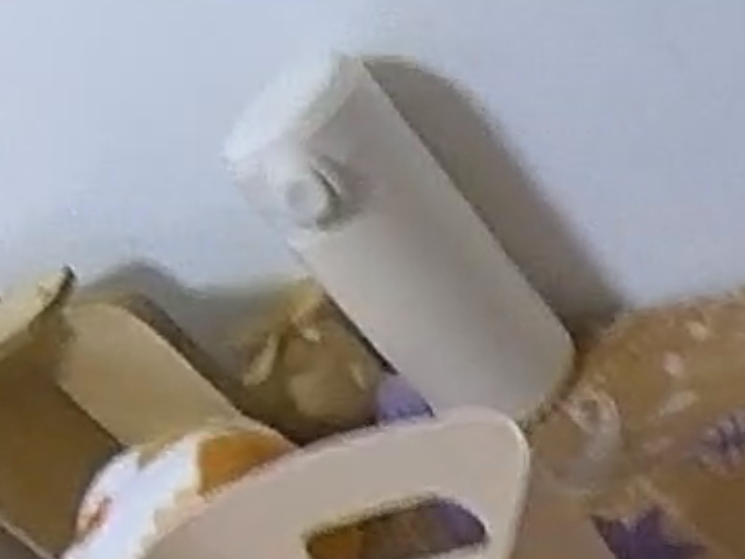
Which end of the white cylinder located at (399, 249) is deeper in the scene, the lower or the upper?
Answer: The lower end.
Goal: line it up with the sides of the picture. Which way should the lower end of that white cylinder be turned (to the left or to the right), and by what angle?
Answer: Turn it to the left by 39°.
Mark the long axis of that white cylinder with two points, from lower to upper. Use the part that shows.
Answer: (532, 412) and (270, 87)
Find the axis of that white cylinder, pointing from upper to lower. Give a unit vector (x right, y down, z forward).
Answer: [0.58, 0.66, 0.48]
